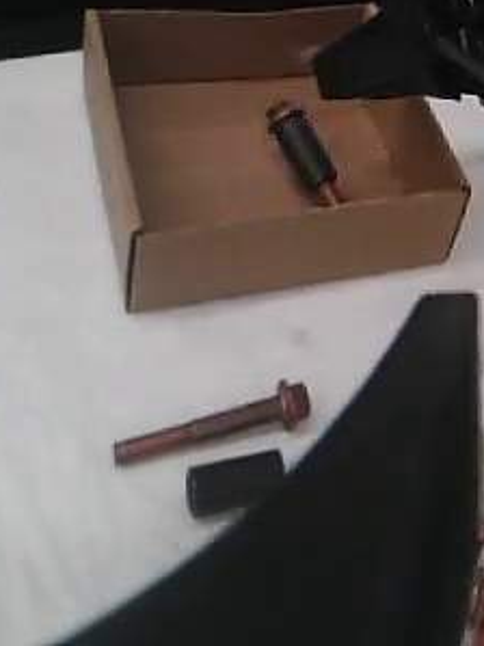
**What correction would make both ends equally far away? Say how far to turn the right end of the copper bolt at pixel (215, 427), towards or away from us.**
Turn it 8° towards us.

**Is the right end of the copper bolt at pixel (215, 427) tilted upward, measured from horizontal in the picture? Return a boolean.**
True

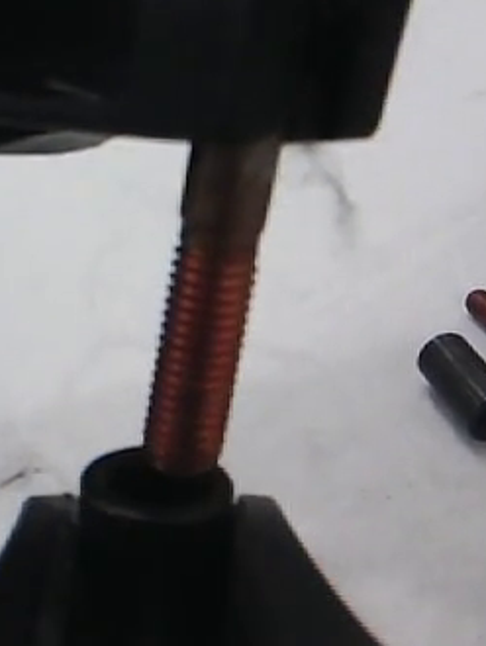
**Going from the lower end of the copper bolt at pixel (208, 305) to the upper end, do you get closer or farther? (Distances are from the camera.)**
Closer.

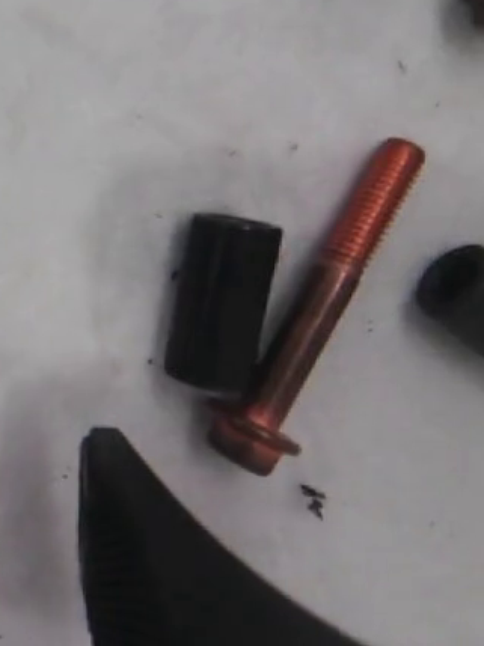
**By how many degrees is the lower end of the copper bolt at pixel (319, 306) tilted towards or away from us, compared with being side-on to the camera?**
4° towards us.

